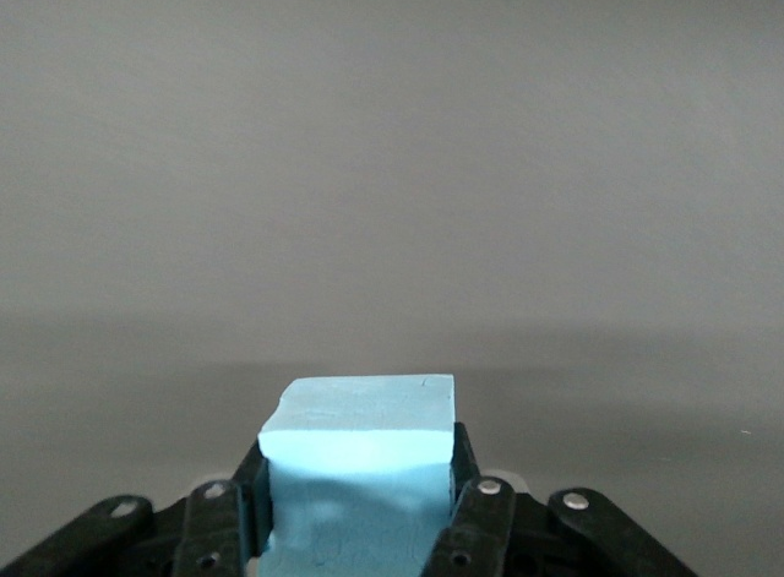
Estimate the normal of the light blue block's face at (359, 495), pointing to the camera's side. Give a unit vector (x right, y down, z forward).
(-0.05, 0.06, -1.00)

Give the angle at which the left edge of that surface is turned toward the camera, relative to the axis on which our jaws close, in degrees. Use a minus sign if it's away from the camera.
-2

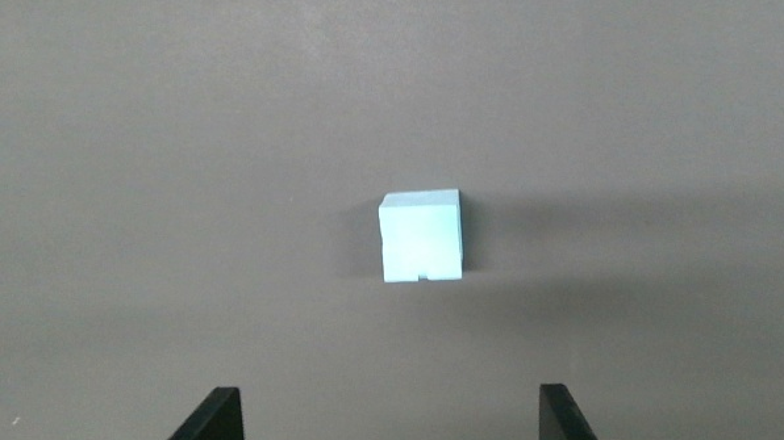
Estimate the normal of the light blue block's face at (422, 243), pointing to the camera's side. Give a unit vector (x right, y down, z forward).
(-0.11, 0.21, -0.97)

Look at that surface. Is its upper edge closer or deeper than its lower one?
Closer

